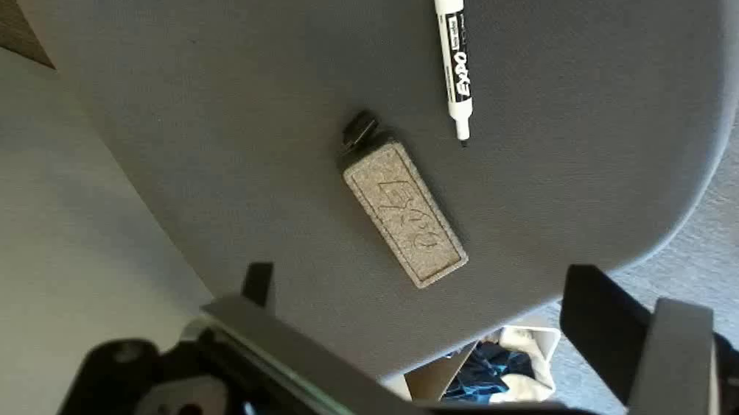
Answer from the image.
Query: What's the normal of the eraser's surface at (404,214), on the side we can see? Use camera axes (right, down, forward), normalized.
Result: (0.19, 0.42, -0.89)
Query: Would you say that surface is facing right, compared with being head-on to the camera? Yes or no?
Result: yes
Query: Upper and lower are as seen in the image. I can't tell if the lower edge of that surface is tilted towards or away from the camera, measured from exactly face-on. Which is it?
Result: away
